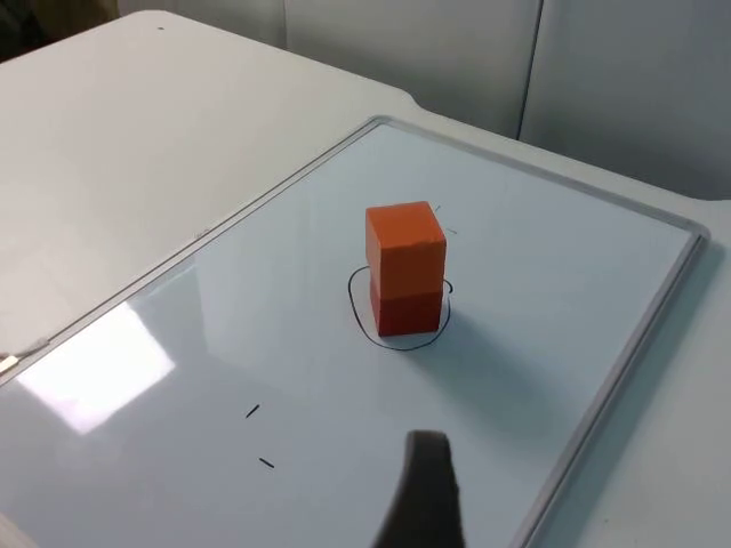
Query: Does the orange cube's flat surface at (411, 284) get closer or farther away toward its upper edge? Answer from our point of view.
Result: Closer.
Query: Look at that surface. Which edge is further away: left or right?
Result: The right edge.
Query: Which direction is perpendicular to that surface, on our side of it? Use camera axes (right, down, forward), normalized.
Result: (0.18, 0.69, -0.70)
